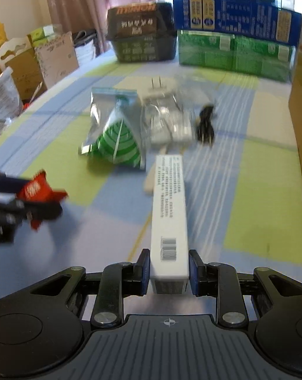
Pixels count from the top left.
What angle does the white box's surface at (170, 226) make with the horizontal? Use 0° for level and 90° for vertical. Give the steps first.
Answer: Normal (right, down, forward): x=-0.06, y=-0.71, z=-0.70
Up: x=-0.12, y=-0.63, z=-0.77
Result: 7°
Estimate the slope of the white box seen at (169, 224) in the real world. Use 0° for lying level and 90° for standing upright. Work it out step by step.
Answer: Ends: upper (170, 154); lower (169, 293)
Axis, lower to upper (right, down, forward): x=0.06, y=-0.70, z=0.71
Up: x=-0.12, y=-0.63, z=-0.77
Result: 6°
